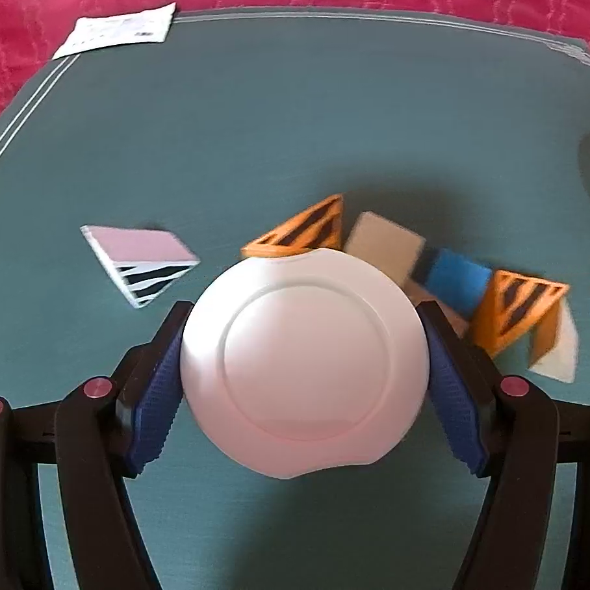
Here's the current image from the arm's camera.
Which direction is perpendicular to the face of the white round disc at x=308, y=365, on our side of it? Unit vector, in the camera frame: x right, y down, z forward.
[0.04, -0.28, -0.96]

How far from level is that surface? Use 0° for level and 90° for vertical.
15°

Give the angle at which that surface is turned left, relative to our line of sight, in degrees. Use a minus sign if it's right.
-4

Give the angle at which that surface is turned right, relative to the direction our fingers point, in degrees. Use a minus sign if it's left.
5

